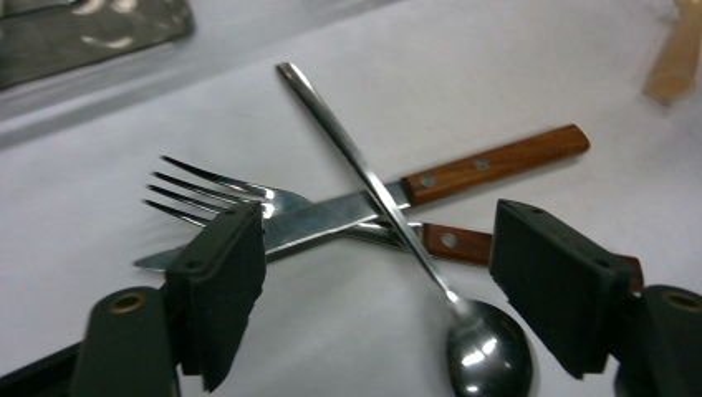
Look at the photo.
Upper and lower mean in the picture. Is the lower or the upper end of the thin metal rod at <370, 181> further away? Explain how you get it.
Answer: Ends: lower <455, 303>; upper <285, 59>
Axis, upper to lower (right, down, forward): x=0.54, y=0.80, z=-0.27
Result: the upper end
